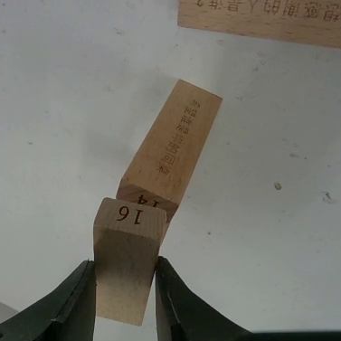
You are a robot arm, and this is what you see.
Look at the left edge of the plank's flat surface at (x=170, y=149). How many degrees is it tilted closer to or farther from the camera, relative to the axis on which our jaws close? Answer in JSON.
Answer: {"direction": "closer", "degrees": 14}
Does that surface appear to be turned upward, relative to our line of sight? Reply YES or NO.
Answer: YES
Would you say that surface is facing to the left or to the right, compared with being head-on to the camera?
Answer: Right
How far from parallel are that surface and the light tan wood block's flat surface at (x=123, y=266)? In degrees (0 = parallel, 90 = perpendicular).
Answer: 85°
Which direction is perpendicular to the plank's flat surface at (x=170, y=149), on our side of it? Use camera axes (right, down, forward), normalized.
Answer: (0.29, -0.63, -0.72)
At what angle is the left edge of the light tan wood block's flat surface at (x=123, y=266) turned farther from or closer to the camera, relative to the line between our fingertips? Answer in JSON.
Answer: {"direction": "farther", "degrees": 13}
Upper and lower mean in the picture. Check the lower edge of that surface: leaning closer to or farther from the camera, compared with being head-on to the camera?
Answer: Farther
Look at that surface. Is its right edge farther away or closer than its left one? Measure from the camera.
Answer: Closer
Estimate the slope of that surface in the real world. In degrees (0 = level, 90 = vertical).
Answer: 9°
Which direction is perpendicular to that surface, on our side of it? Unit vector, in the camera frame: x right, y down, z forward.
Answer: (-0.15, 0.65, -0.75)
